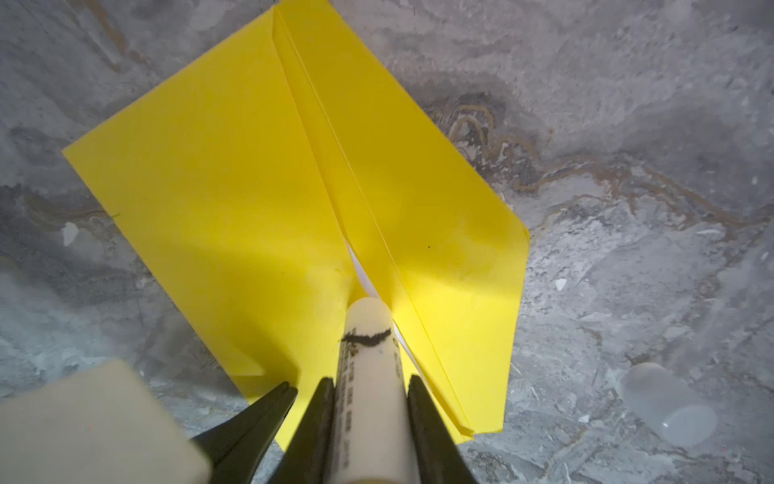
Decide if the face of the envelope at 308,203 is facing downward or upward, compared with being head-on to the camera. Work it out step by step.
Normal (right, down, forward): x=0.03, y=0.31, z=-0.95
Result: downward
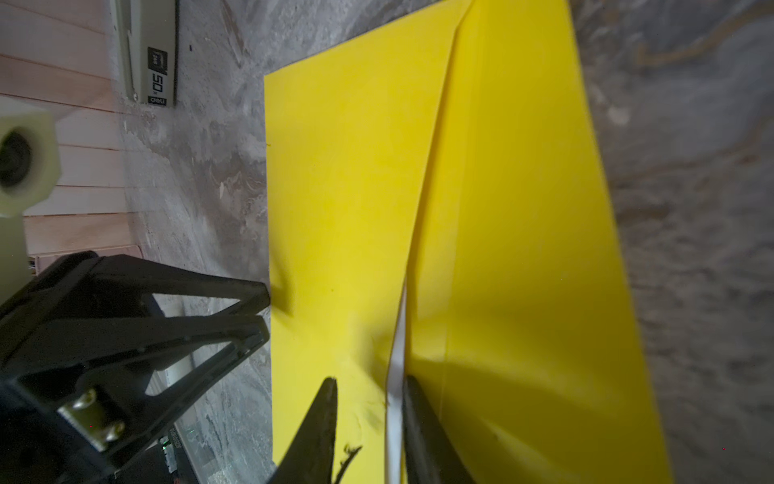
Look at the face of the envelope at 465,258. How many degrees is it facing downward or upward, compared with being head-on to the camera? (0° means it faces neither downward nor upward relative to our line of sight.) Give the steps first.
Normal (right, down, forward): x=-0.61, y=0.13, z=-0.78
Result: downward by 11 deg
